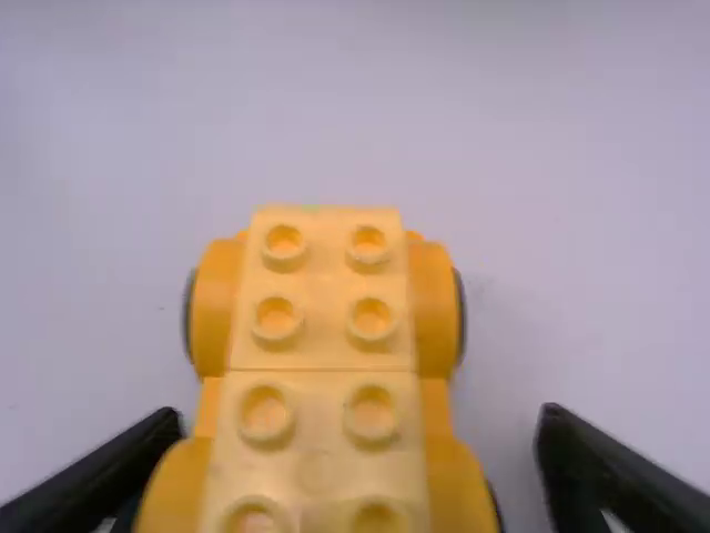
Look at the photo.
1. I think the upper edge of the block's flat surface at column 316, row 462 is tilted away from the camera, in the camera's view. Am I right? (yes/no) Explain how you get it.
Normal (right, down, forward): x=0.01, y=-0.56, z=-0.83
Result: Yes
